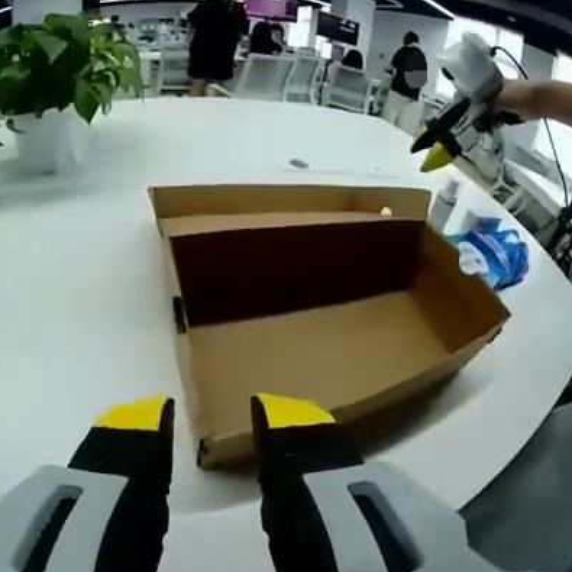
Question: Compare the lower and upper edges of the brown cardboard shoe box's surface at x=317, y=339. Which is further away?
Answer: the upper edge

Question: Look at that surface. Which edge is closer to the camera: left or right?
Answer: the left edge

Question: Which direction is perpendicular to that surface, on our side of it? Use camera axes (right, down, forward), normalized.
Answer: x=0.24, y=-0.65, z=-0.72

